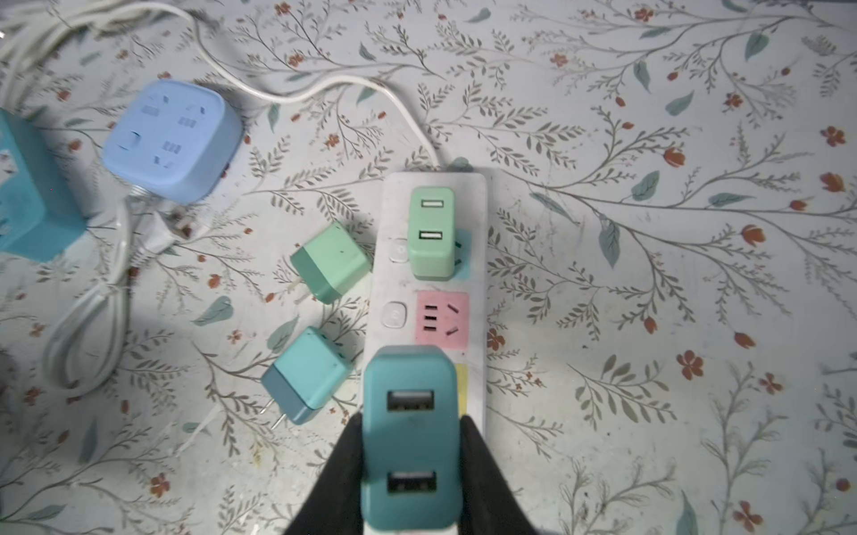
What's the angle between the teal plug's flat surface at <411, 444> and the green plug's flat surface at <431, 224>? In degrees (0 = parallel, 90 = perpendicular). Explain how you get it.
Normal (right, down, forward): [0.06, -0.18, -0.98]
Other normal: [-0.03, -0.28, -0.96]
Result: 8 degrees
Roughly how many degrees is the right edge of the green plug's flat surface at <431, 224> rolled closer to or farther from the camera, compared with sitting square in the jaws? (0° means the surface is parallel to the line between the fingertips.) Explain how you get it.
Normal (right, down, forward): [-0.03, -0.28, -0.96]
Line between the fingertips: [1.00, 0.00, 0.06]
Result: 5 degrees closer
